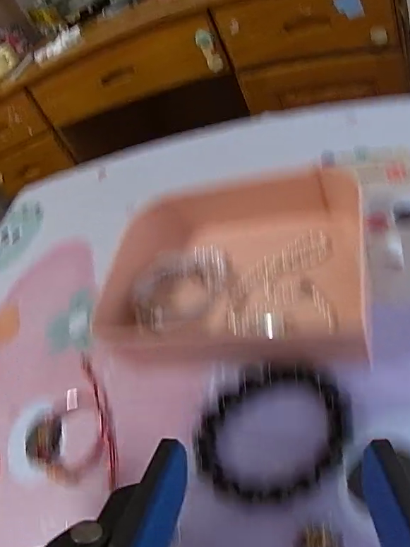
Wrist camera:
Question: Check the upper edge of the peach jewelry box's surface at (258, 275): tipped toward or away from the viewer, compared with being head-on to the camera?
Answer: Away

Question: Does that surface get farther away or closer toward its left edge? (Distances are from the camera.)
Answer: Farther away

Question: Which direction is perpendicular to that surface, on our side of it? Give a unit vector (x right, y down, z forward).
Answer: [-0.40, -0.61, -0.68]

